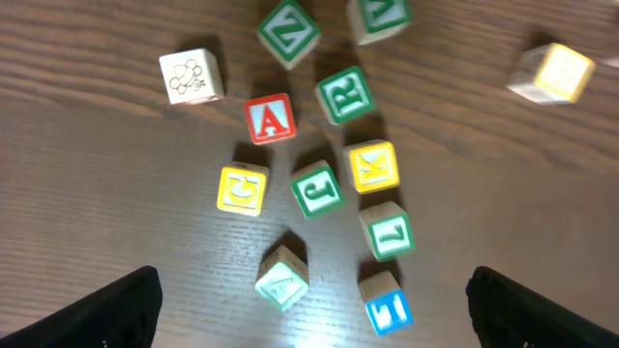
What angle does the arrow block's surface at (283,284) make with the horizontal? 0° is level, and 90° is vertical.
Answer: 1 degree
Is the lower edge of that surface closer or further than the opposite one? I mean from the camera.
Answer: Further
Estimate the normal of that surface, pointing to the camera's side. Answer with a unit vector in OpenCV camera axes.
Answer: (0.06, 0.17, -0.98)
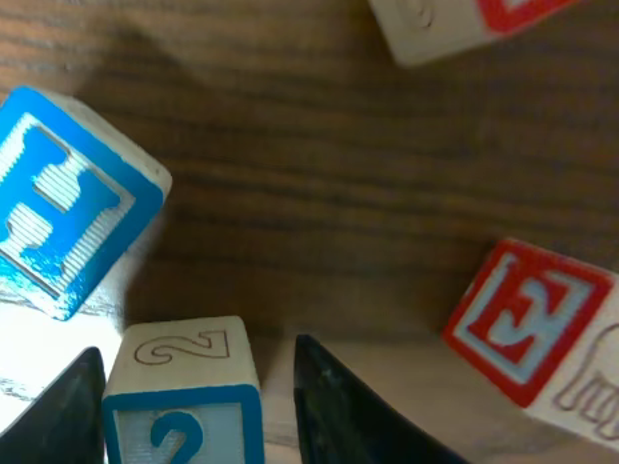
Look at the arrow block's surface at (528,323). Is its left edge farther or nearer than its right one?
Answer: Farther
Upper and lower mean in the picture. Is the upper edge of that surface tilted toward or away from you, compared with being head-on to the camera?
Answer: Away
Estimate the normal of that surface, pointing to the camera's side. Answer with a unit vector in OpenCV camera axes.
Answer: (-0.84, -0.42, -0.34)
